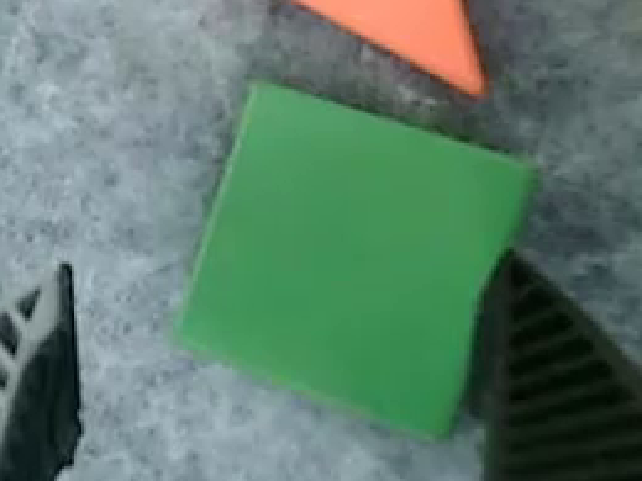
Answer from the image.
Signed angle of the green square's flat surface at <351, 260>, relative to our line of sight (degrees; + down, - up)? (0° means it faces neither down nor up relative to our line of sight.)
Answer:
5
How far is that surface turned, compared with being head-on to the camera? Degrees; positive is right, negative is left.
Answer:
-6
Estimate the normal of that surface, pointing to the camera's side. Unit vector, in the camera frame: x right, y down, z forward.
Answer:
[-0.13, 0.07, -0.99]
